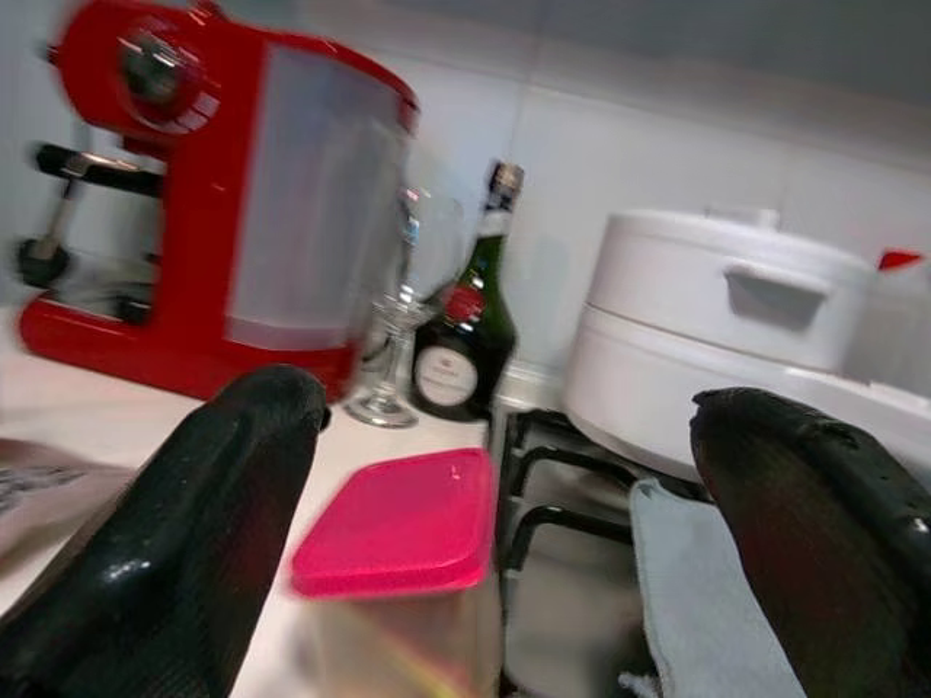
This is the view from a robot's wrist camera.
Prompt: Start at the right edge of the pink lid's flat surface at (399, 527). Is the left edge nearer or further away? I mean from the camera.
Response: Further away.

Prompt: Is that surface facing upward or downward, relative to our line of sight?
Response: Up.

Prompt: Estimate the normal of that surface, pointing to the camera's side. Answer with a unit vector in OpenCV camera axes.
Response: x=-0.15, y=-0.97, z=-0.20

